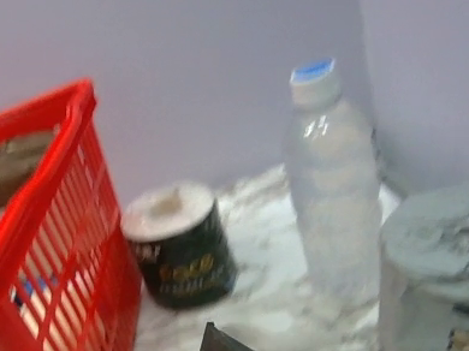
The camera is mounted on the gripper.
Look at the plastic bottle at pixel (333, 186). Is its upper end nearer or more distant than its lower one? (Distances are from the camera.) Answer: Nearer
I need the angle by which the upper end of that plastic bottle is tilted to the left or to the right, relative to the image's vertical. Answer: 9° to the left
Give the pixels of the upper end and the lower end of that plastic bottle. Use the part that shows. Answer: (313, 63) and (351, 304)
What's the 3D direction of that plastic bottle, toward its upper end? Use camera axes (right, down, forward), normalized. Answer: [-0.26, -0.87, -0.42]
